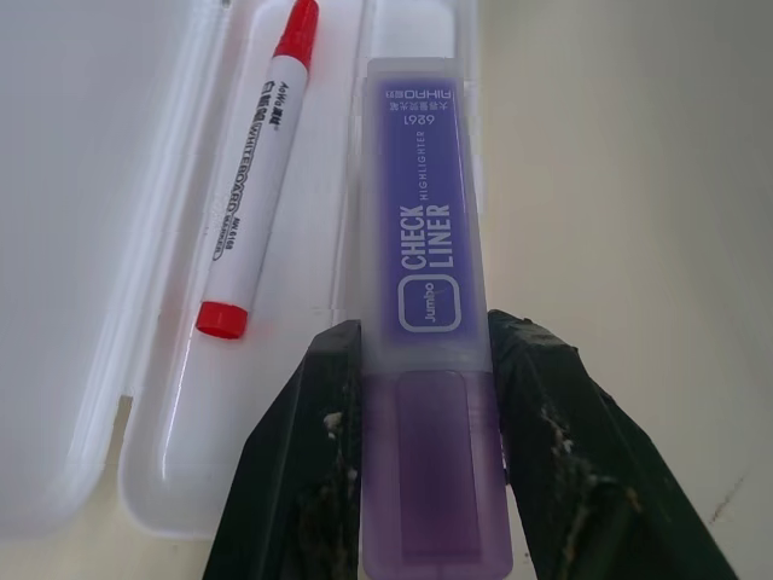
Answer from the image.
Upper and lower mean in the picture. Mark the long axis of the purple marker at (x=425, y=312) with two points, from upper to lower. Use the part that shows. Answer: (x=409, y=57) and (x=441, y=579)
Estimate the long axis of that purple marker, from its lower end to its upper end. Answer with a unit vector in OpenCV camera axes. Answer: [-0.03, -0.93, 0.38]
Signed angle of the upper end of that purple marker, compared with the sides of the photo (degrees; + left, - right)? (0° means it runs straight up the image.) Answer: 4
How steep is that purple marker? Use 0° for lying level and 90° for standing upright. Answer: 3 degrees.
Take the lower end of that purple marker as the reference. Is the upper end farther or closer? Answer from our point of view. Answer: Farther.
